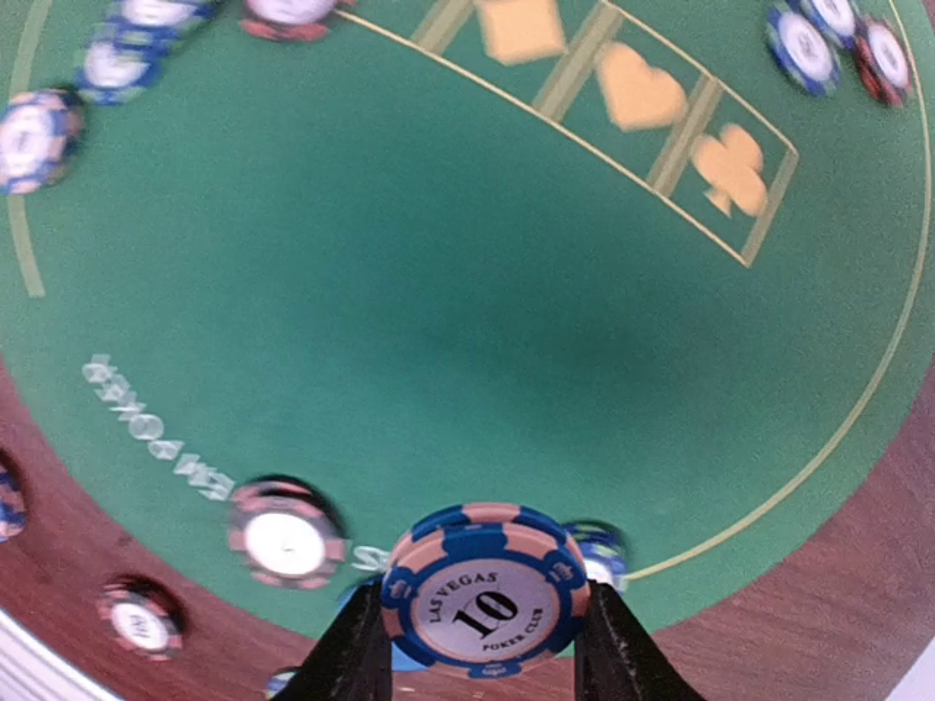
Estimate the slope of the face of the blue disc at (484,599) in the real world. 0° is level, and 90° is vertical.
4 degrees

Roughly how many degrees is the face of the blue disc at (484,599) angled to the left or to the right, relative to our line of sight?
5 degrees to the right

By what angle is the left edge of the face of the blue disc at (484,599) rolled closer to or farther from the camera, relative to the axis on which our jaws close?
3 degrees closer to the camera

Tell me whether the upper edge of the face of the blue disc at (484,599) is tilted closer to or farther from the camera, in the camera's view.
Closer to the camera

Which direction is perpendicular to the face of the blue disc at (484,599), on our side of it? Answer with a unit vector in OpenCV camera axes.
x=0.03, y=0.23, z=-0.97

